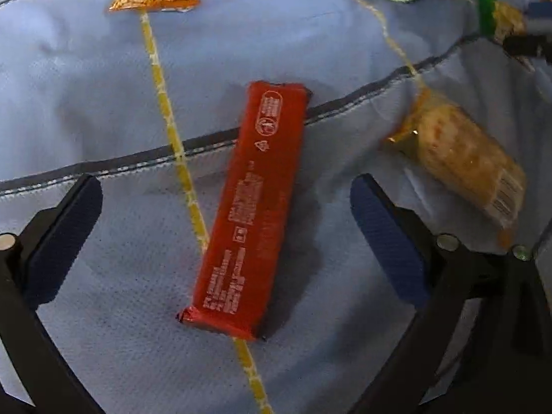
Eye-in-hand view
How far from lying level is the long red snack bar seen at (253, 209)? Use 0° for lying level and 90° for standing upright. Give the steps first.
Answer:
Ends: upper (280, 80); lower (221, 335)
Axis, lower to upper (right, down, forward): [0.17, -0.94, 0.29]
Up: [0.18, -0.26, -0.95]
Result: 0 degrees
